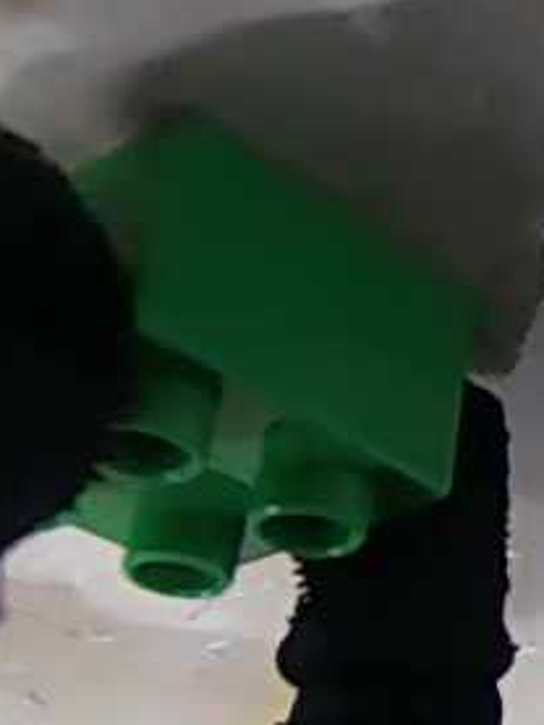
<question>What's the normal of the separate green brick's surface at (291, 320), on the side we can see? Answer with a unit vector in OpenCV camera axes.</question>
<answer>(0.63, -0.25, -0.73)</answer>
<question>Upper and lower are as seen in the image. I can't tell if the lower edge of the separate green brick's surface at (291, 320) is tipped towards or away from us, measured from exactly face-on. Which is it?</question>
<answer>towards</answer>
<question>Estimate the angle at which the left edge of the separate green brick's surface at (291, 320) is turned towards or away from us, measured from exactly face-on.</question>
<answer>42 degrees towards</answer>
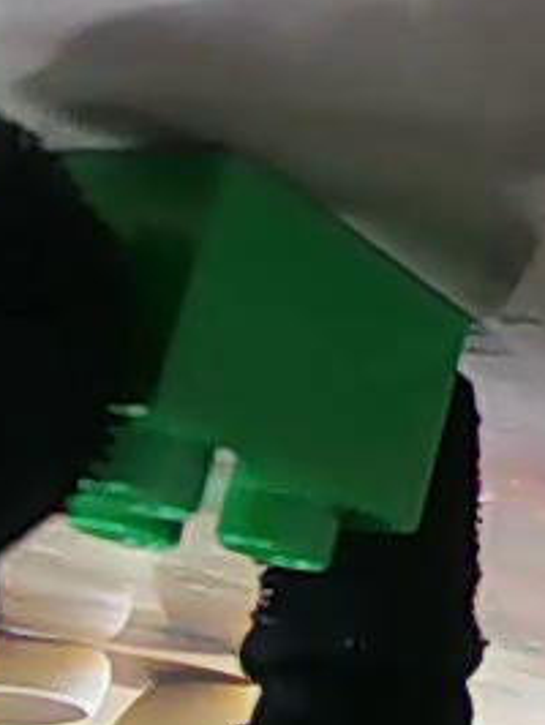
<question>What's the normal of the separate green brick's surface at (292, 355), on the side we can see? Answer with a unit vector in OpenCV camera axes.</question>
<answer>(0.74, 0.01, -0.68)</answer>
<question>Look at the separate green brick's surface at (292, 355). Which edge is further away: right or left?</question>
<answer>right</answer>
